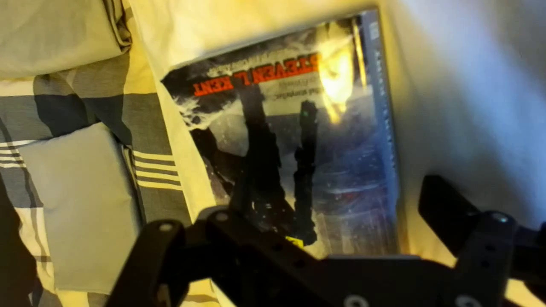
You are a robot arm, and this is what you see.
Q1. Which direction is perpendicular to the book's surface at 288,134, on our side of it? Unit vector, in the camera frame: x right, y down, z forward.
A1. [-0.47, 0.33, -0.82]

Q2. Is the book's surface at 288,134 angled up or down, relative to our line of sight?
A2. Down.

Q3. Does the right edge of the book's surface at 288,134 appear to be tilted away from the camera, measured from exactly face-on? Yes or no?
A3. No.

